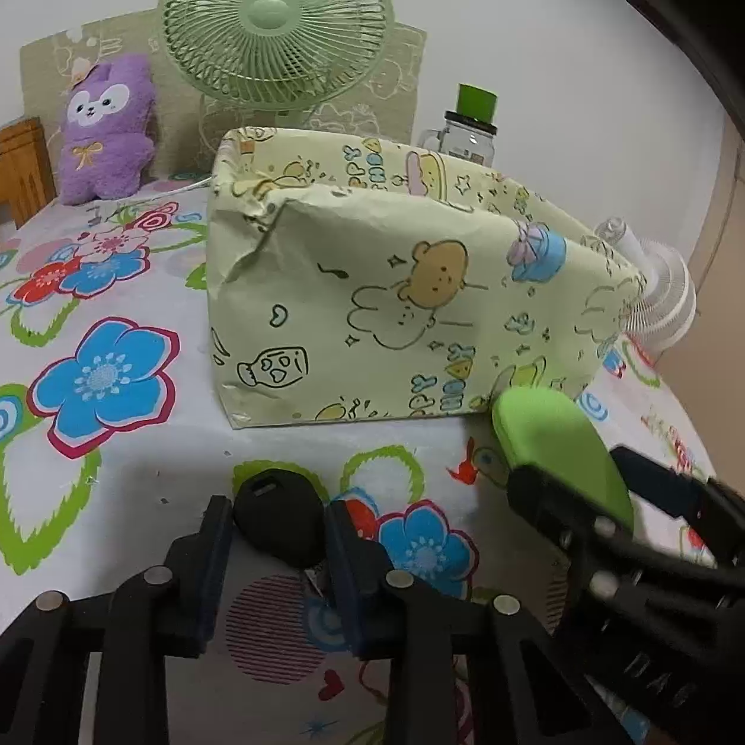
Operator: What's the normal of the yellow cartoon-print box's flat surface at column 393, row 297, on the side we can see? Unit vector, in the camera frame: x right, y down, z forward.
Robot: [0.25, 0.74, -0.63]
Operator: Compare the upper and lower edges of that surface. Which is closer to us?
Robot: upper
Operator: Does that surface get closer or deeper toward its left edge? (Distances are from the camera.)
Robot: closer
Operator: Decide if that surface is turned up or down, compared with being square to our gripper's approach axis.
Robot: down
